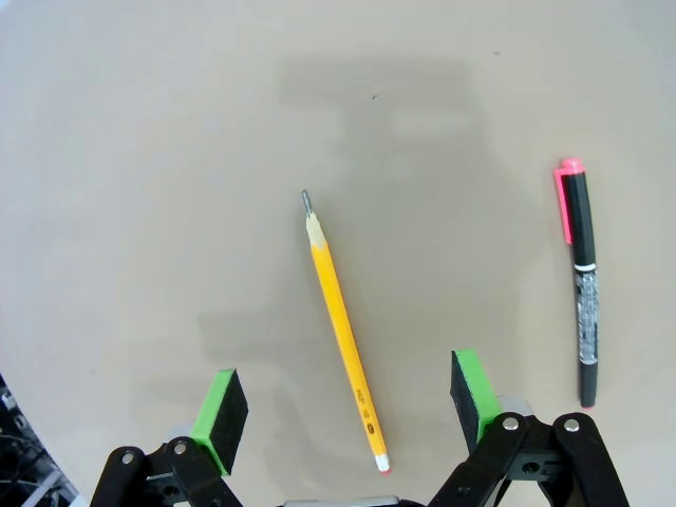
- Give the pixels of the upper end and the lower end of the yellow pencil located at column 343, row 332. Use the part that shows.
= column 303, row 190 and column 385, row 474
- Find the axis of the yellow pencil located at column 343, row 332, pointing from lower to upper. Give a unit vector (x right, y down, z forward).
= [-0.26, -0.94, -0.22]
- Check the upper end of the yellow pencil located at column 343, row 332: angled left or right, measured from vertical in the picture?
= Left.
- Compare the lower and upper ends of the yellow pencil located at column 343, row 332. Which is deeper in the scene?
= Lower.
